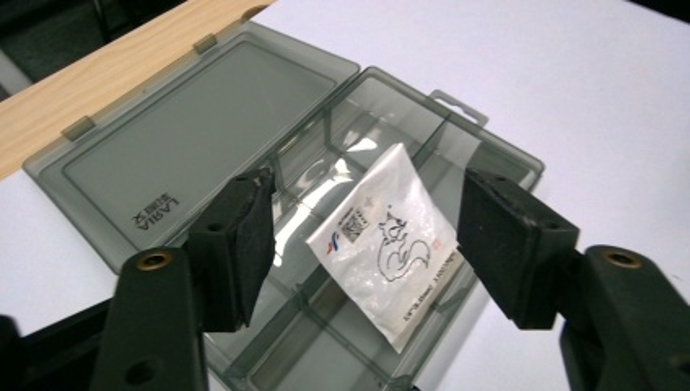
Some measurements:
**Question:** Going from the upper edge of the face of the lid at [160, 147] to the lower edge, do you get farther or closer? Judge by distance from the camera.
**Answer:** Closer.

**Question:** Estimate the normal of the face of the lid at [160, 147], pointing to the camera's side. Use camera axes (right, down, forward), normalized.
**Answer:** (0.05, -0.50, -0.87)

